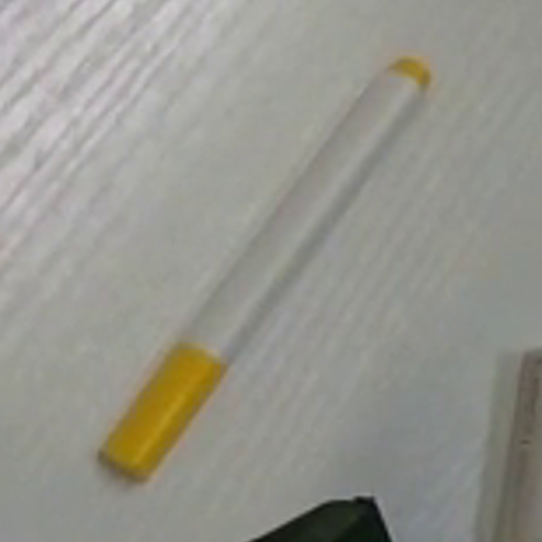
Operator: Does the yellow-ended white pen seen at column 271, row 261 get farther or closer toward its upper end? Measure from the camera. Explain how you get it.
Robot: Ends: upper column 417, row 60; lower column 118, row 472
Axis, lower to upper (right, down, forward): [0.54, -0.78, 0.31]
Result: farther
